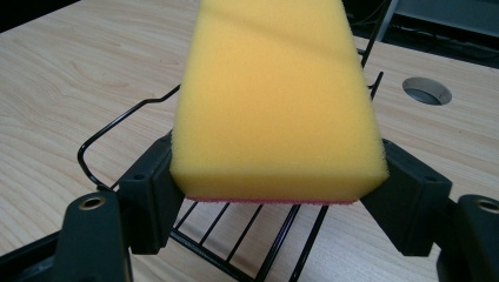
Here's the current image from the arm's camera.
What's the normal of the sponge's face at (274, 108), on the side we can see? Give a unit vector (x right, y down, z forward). (0.01, -0.45, -0.89)
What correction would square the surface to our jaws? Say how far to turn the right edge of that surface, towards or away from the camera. 0 deg
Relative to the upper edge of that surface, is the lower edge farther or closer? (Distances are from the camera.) closer
